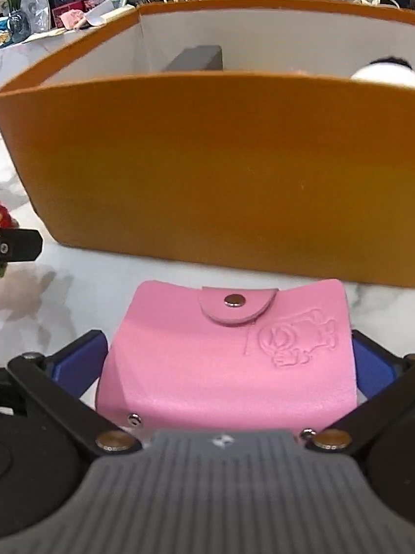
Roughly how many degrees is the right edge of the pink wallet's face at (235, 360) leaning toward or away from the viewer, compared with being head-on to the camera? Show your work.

Normal (right, down, forward): [-0.12, -0.70, -0.71]
Result: Toward the viewer by 4 degrees.

